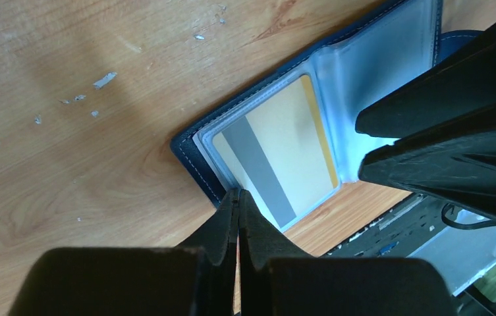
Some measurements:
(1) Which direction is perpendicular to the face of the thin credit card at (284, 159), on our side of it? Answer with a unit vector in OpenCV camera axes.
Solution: x=0.44, y=0.46, z=-0.77
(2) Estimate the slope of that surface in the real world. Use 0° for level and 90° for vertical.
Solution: 3 degrees
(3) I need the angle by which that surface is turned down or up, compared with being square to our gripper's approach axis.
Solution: up by 20 degrees
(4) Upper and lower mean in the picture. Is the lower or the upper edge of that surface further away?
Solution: lower
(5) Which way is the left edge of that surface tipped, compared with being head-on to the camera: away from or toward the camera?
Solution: toward
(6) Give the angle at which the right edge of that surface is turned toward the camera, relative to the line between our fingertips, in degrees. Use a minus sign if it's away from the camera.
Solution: -25
